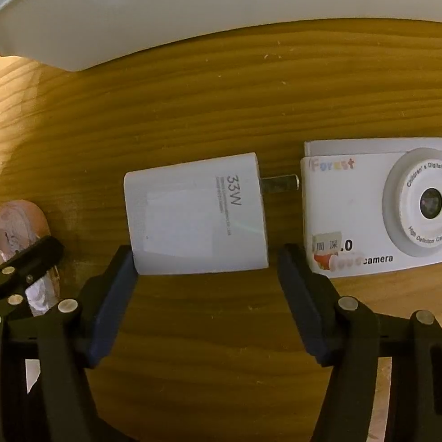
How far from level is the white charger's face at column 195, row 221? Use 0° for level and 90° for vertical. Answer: 1 degree
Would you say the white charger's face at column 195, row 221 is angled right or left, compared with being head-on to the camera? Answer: left
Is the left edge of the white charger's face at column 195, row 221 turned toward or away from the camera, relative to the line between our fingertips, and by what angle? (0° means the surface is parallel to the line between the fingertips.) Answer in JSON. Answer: {"direction": "away", "degrees": 13}
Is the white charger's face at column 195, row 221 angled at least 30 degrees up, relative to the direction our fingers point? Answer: no
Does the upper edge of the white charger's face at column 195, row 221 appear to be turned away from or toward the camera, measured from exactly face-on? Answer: toward
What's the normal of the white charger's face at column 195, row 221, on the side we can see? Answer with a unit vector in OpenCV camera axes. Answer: x=-0.18, y=0.14, z=-0.97
